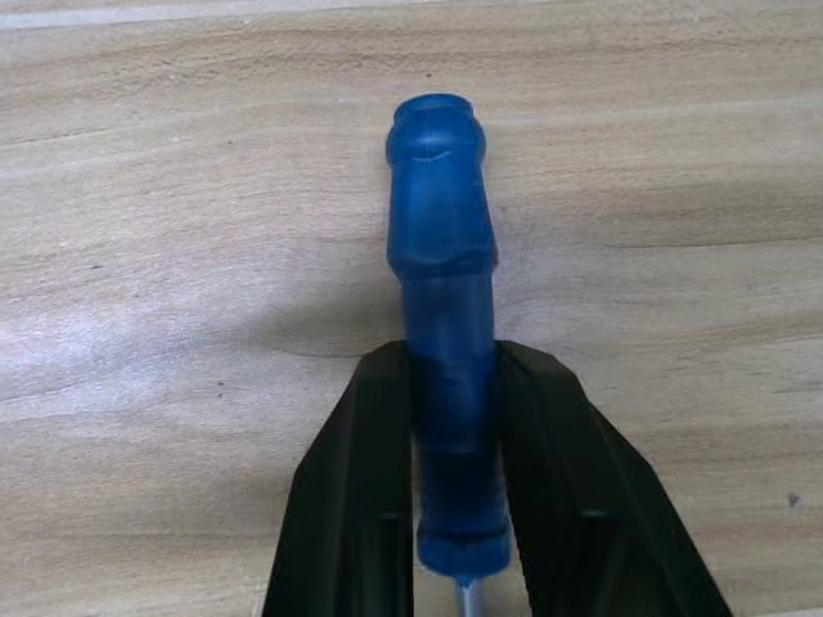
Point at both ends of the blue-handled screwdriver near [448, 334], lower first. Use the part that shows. [466, 586] and [430, 94]
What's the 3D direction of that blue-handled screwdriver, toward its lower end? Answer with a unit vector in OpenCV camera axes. x=0.07, y=1.00, z=0.00
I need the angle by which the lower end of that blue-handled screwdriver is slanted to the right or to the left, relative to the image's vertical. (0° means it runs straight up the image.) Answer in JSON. {"direction": "right", "degrees": 4}
